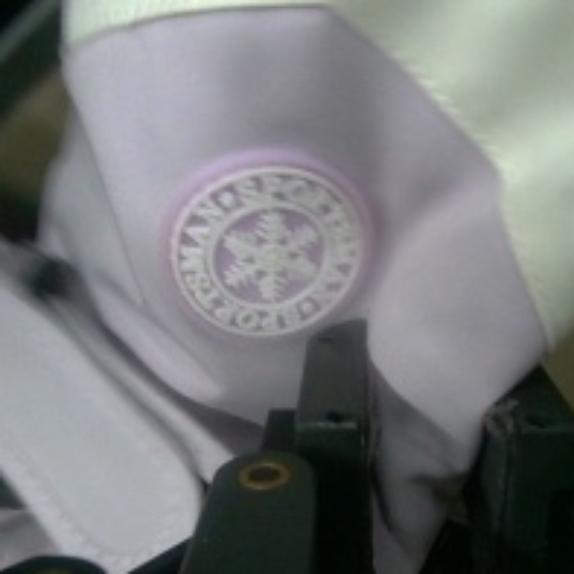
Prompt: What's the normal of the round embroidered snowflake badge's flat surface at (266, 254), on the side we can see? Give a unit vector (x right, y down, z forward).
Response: (-0.09, 0.24, -0.97)

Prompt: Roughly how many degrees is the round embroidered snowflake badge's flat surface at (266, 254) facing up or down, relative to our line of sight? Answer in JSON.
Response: {"direction": "down", "degrees": 11}

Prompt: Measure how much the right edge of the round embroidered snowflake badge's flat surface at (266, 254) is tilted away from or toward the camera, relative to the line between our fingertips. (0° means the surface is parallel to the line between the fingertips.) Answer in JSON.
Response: {"direction": "none", "degrees": 0}

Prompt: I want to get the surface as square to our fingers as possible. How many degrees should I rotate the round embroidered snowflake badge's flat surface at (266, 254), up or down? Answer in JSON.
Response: {"turn": "up", "degrees": 2}

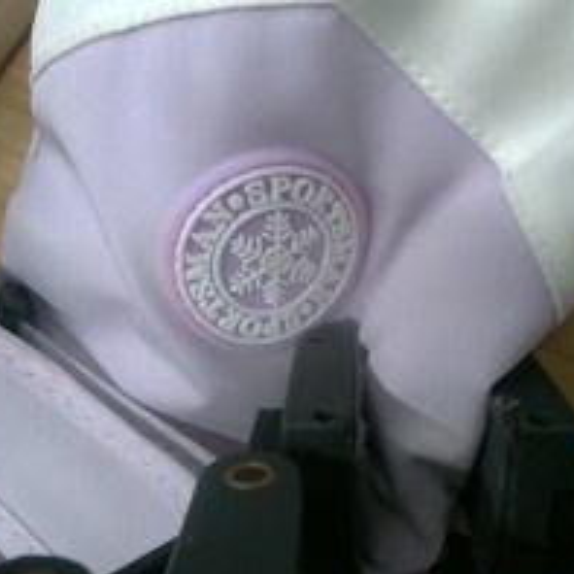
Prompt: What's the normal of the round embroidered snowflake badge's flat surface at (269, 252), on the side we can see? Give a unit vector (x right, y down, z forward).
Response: (0.08, 0.36, -0.93)

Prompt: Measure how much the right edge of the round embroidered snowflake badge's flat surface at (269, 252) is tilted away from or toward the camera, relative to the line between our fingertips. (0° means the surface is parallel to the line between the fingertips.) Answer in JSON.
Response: {"direction": "away", "degrees": 9}

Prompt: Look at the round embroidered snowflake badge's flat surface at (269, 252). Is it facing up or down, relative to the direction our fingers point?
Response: Down

